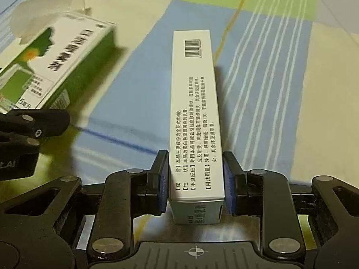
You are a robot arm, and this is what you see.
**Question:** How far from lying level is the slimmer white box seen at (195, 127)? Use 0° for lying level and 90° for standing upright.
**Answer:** 1°

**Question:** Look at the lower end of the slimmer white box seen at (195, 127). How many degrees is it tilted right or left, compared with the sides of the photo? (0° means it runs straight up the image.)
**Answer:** 2° right

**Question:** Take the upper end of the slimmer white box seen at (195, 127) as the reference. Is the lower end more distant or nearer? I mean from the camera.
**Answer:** nearer

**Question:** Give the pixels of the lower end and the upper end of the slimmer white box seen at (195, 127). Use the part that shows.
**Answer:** (198, 224) and (192, 30)

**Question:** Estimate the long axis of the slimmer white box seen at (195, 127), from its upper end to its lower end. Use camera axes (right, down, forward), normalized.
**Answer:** [0.00, 0.84, -0.54]

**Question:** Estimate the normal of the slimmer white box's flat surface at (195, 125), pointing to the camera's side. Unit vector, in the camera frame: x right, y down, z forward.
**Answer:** [-0.11, -0.53, -0.84]

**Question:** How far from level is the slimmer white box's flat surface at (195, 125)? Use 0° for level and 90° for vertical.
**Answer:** 2°

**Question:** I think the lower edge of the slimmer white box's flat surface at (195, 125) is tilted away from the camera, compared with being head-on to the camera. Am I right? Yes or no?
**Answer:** no

